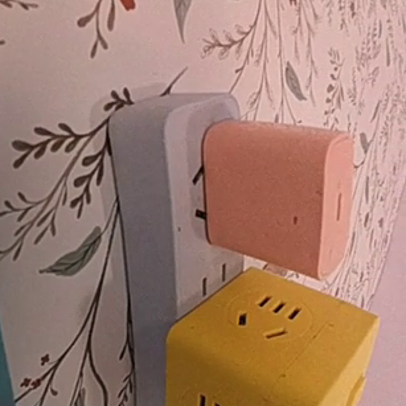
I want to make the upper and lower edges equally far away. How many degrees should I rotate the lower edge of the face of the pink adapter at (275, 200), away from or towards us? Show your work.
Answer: Normal (right, down, forward): [-0.59, 0.29, -0.75]
Result: turn it towards us by 18°
